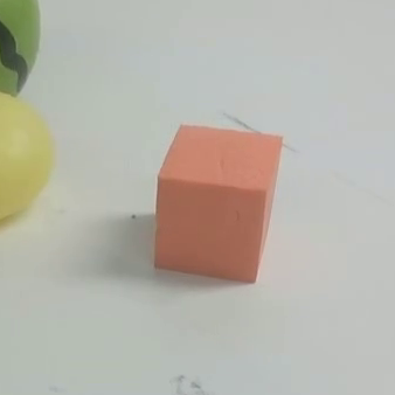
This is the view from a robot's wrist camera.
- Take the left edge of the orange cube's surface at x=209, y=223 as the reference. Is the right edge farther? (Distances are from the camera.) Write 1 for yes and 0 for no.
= 0
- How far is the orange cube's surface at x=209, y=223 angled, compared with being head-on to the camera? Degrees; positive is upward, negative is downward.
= -35
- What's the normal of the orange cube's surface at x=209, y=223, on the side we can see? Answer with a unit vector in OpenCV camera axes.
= x=-0.16, y=0.55, z=-0.82
